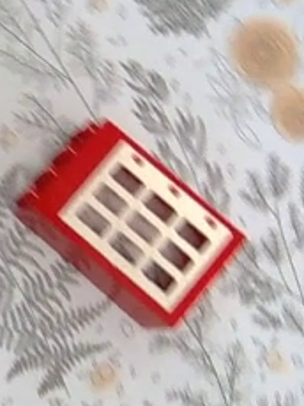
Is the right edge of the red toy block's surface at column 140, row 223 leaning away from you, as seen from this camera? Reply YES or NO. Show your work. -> Normal (right, down, forward): x=0.44, y=-0.15, z=-0.89
Result: YES
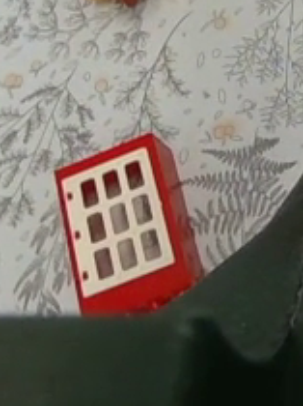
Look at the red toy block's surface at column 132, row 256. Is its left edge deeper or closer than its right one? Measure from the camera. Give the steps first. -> Normal (right, down, forward): x=-0.38, y=-0.28, z=-0.88
Result: Deeper.
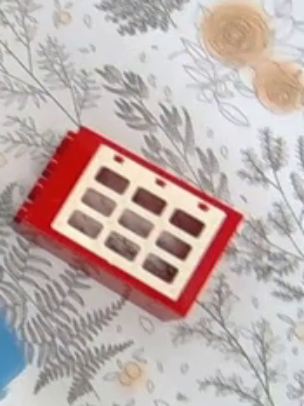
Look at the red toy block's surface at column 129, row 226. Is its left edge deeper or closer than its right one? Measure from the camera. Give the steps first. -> Normal (right, down, forward): x=0.29, y=-0.22, z=-0.93
Result: Closer.
